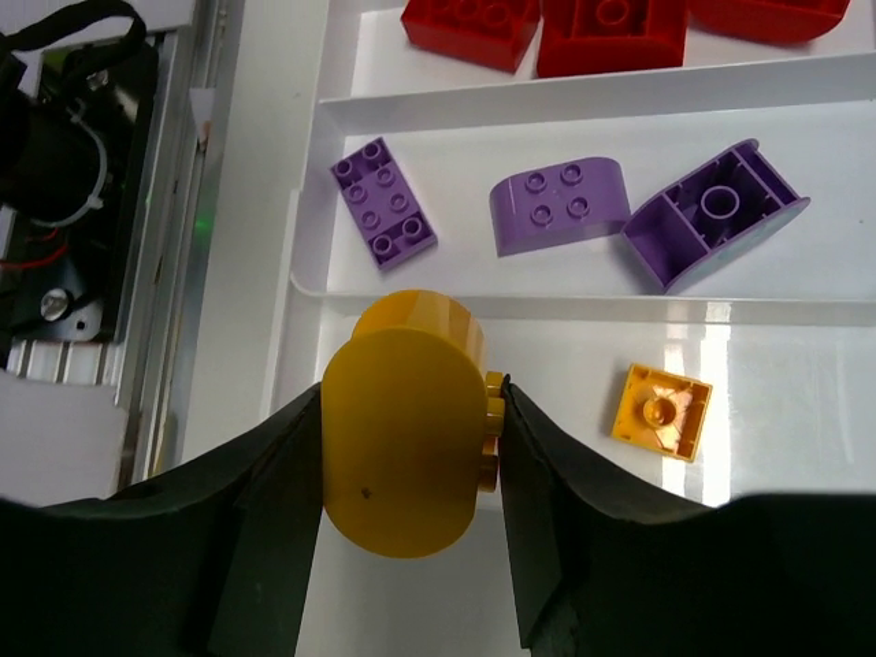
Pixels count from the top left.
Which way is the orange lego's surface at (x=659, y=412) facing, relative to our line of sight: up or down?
up

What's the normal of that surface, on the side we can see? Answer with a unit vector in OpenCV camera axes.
(-0.31, -0.31, -0.90)

